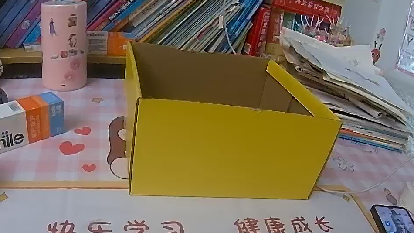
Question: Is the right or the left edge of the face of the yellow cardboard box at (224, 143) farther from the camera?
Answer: Right.

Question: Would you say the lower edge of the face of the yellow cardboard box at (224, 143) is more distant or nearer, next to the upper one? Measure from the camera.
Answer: More distant.

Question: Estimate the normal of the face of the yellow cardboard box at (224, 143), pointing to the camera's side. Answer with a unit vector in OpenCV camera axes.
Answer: [0.24, 0.47, -0.85]

